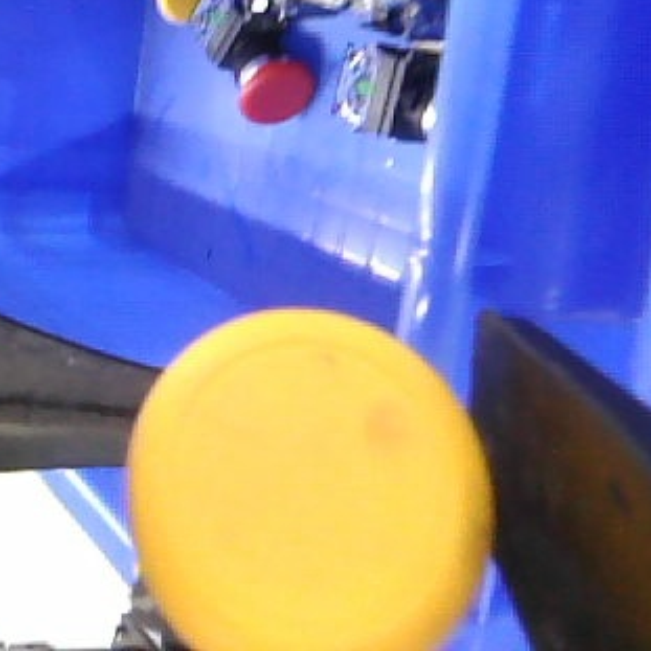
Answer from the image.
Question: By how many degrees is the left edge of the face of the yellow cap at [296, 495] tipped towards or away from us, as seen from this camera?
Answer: towards by 3°

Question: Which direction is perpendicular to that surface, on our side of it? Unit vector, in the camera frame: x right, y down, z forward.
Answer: [0.07, -0.28, -0.96]

